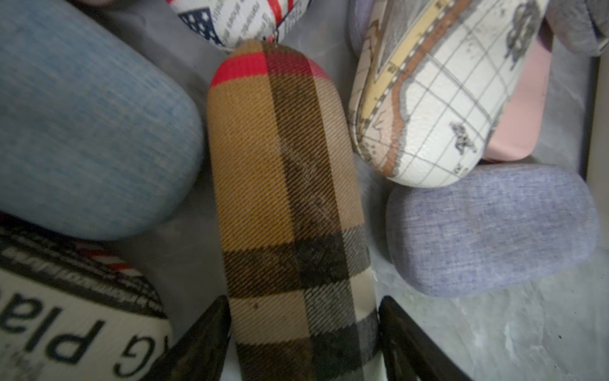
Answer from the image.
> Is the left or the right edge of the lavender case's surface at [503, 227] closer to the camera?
Left
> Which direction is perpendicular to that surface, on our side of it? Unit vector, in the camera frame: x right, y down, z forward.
x=0.30, y=-0.15, z=-0.94
